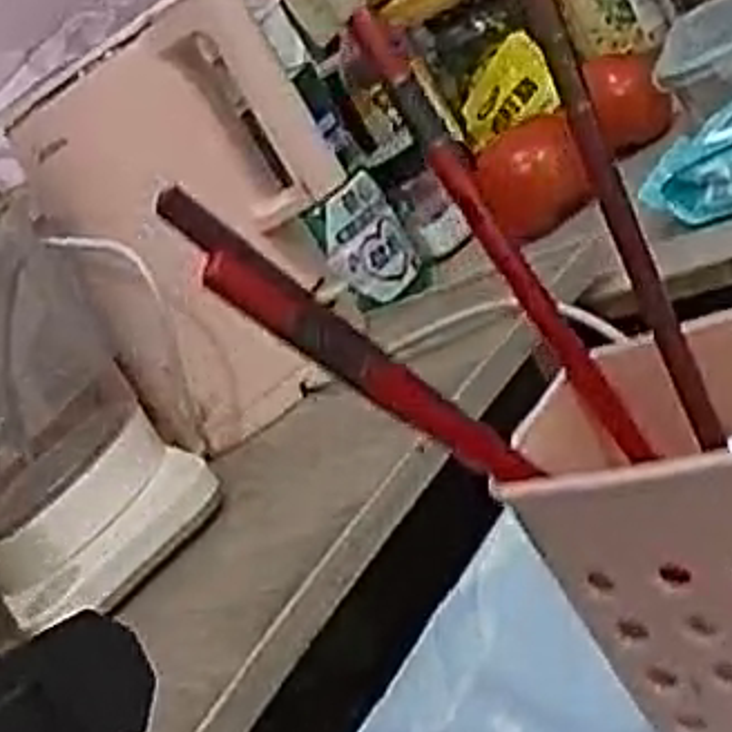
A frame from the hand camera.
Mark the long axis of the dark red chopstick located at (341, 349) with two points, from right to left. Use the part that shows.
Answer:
(536, 489) and (153, 204)
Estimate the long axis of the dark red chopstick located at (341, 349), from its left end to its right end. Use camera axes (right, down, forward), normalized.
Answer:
x=0.80, y=0.56, z=0.24
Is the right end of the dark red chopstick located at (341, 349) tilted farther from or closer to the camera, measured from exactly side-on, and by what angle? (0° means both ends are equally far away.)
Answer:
13° farther.
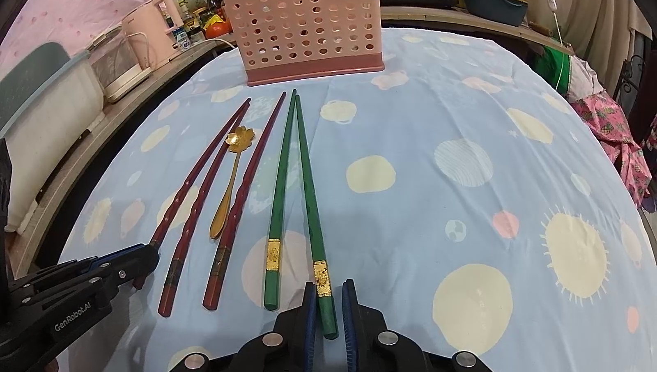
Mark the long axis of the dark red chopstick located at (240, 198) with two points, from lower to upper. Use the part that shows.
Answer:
(208, 310) and (285, 92)
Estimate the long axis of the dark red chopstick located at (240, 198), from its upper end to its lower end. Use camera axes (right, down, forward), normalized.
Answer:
x=-0.08, y=0.74, z=-0.67
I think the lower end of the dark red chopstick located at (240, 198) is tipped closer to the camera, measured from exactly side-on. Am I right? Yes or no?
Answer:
Yes.
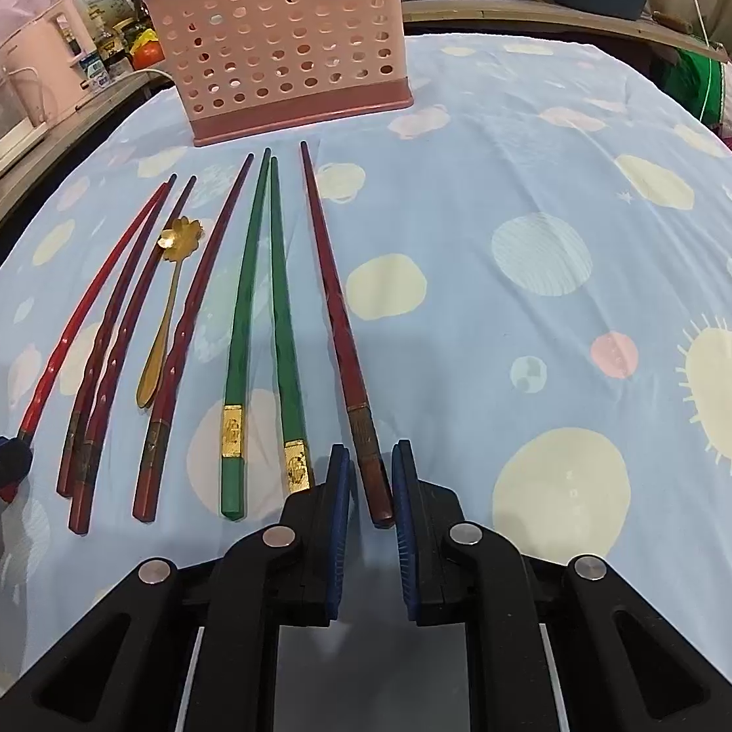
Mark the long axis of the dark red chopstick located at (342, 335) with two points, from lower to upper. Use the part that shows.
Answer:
(386, 528) and (302, 142)
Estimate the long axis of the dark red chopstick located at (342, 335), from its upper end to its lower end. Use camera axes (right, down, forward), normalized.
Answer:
x=0.20, y=0.82, z=-0.54
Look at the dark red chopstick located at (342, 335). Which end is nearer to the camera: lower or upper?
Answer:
Lower.
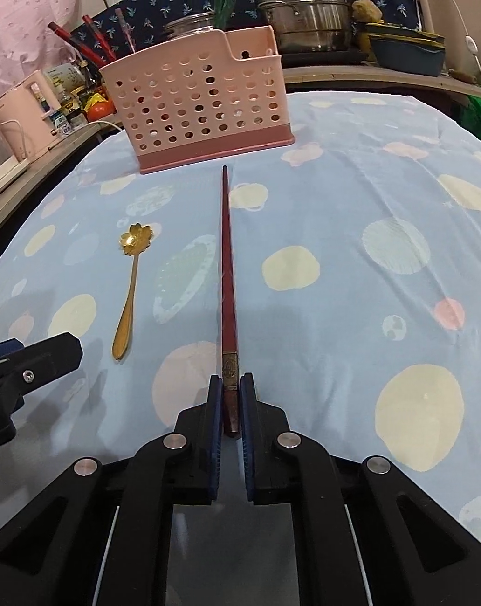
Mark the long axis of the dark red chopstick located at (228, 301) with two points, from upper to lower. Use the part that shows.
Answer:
(224, 165) and (232, 438)
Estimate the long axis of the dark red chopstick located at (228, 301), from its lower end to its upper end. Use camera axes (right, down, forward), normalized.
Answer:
x=-0.05, y=-0.77, z=0.64
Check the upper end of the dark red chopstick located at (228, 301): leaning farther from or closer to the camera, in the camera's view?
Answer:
Farther.
